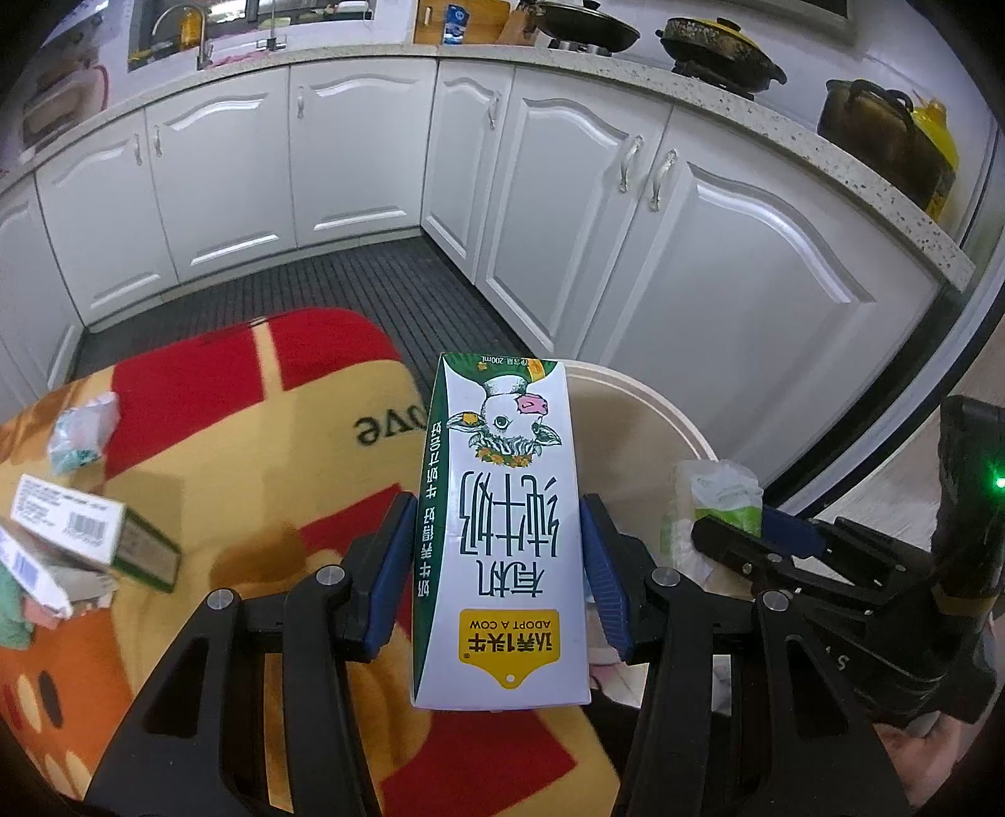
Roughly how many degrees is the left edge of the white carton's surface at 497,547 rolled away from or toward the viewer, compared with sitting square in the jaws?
6° toward
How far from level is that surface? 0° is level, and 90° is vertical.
6°
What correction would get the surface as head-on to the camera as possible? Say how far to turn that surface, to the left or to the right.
turn it 8° left
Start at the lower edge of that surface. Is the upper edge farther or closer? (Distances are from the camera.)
farther
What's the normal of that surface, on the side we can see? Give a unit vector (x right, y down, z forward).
x=0.14, y=-0.55, z=-0.83
